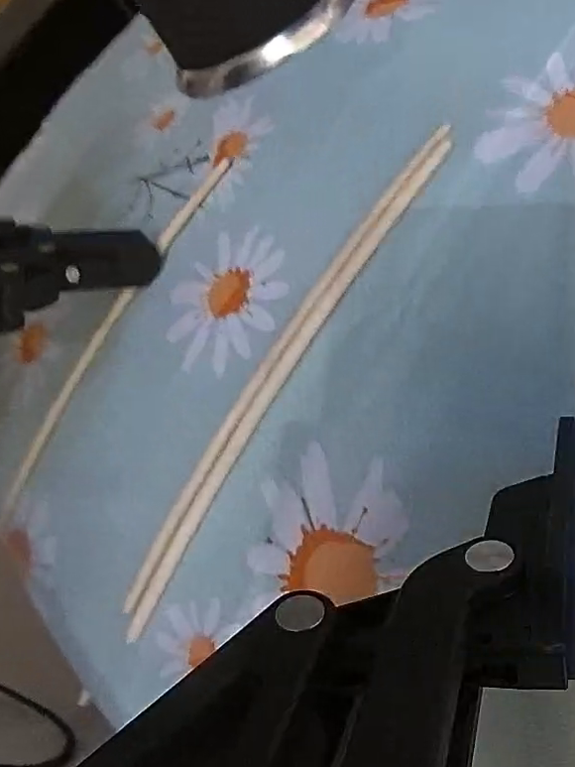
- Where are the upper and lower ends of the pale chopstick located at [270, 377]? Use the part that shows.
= [452, 131] and [124, 638]
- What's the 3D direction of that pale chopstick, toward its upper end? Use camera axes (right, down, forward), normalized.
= (0.57, -0.82, -0.05)
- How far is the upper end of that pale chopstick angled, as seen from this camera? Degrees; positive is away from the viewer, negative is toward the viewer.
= -4
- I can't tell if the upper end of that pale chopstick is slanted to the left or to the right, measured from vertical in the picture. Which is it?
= Right.
